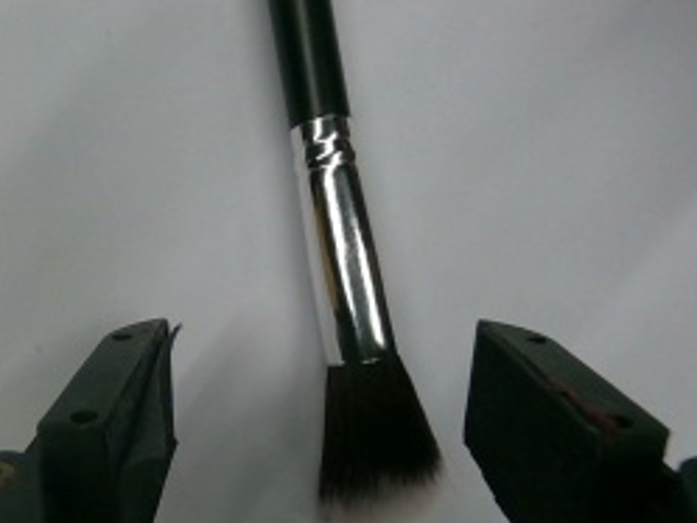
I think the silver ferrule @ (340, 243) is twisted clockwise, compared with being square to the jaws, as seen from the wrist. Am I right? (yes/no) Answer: no
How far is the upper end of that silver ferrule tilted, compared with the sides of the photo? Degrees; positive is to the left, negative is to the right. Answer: 11
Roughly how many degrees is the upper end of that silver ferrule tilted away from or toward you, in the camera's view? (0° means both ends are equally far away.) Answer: 3 degrees away
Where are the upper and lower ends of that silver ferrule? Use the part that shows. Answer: (316, 118) and (362, 362)
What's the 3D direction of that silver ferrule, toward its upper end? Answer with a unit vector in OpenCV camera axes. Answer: x=-0.19, y=-0.98, z=0.02
